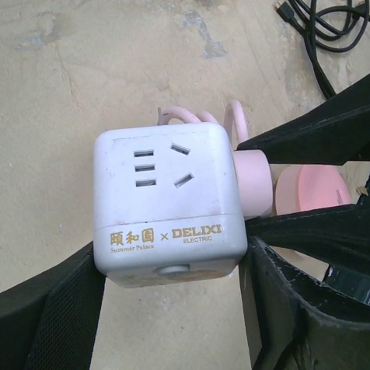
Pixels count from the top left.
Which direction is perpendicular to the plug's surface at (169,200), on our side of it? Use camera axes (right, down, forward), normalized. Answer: [0.02, -0.42, -0.91]
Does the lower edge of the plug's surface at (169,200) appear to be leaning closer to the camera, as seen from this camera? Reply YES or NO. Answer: YES
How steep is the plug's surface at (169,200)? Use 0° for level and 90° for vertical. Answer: 26 deg
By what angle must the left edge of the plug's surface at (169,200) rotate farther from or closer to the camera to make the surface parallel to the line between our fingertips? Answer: turn it 2 deg farther from the camera
